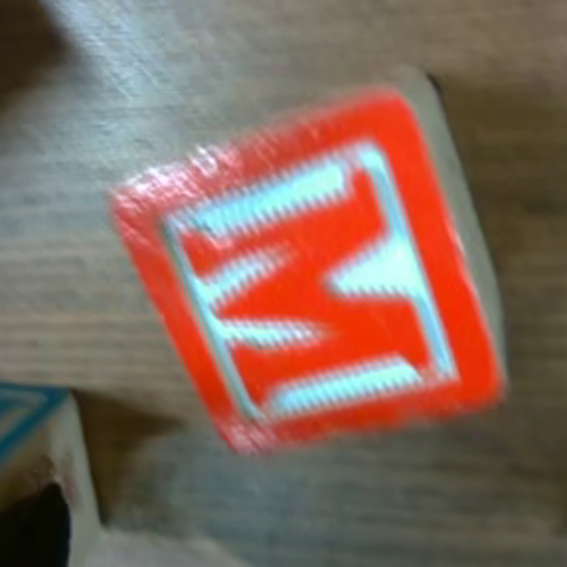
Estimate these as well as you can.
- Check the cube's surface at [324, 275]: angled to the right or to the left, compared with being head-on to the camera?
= To the left.
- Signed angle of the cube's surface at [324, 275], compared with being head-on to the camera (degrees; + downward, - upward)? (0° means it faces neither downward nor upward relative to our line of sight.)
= 24
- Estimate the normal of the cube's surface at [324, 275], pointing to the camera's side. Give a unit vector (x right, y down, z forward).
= (-0.24, 0.41, -0.88)
